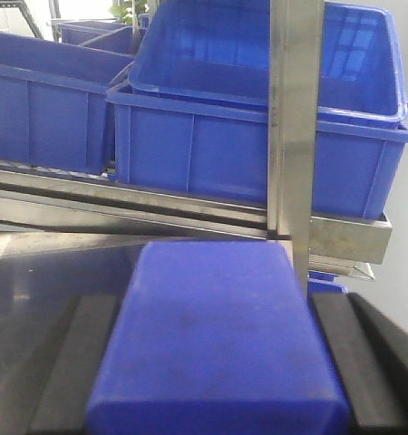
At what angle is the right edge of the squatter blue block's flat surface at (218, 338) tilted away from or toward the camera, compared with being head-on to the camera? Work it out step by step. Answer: Normal (right, down, forward): (-0.06, -0.91, -0.42)
Result: 4 deg toward the camera
